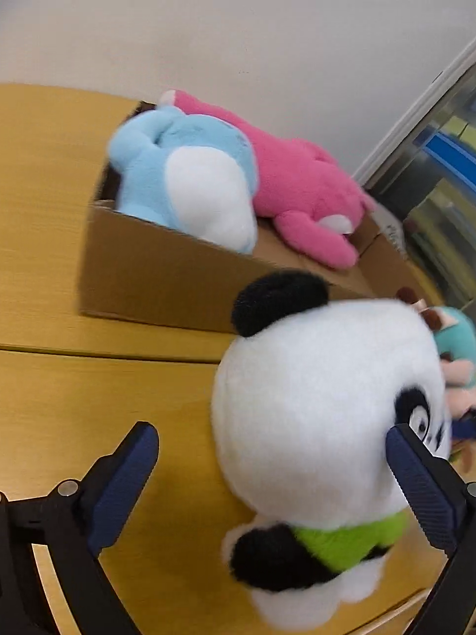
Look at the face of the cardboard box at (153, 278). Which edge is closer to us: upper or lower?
Upper.
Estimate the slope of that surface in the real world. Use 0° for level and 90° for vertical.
89°.
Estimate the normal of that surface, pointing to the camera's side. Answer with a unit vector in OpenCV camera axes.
x=0.18, y=0.79, z=-0.59
